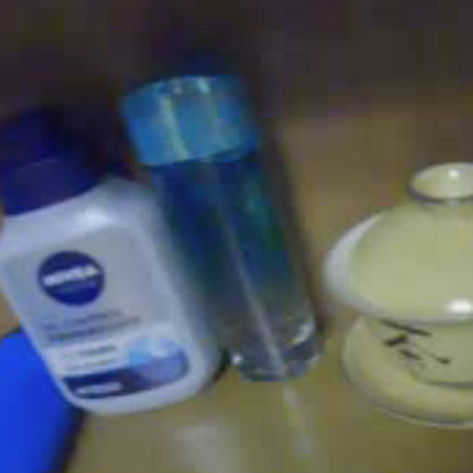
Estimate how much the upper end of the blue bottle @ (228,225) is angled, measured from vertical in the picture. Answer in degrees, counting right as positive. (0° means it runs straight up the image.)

-20

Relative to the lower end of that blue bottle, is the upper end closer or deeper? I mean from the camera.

Closer

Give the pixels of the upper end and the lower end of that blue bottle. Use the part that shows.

(175,75) and (284,378)

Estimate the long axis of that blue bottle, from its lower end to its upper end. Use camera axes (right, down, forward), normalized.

[-0.26, -0.80, -0.54]

